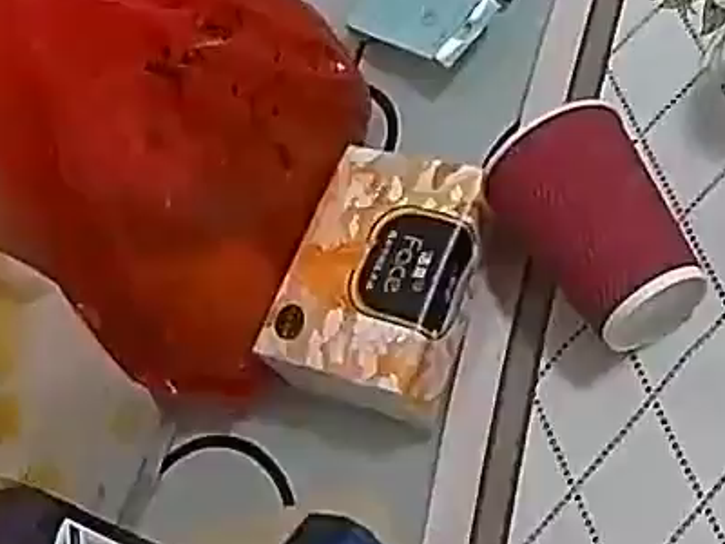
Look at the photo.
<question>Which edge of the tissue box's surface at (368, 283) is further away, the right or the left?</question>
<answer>The left edge</answer>
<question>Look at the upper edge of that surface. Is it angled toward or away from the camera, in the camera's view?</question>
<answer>Away from the camera</answer>
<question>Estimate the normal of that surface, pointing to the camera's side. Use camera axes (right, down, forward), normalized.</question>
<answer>x=-0.39, y=-0.43, z=-0.81</answer>
